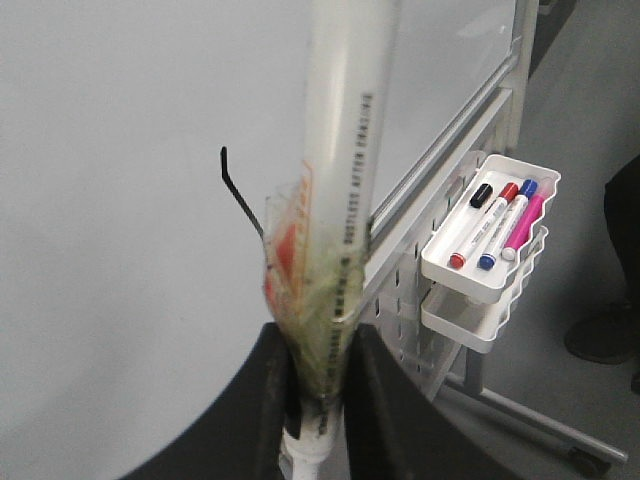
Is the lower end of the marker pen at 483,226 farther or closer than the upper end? Closer.
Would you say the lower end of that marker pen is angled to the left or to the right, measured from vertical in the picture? Left.
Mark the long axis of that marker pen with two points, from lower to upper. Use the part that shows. 452,267 and 515,184
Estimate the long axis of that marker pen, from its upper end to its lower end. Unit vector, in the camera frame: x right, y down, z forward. [-0.62, 0.62, -0.48]
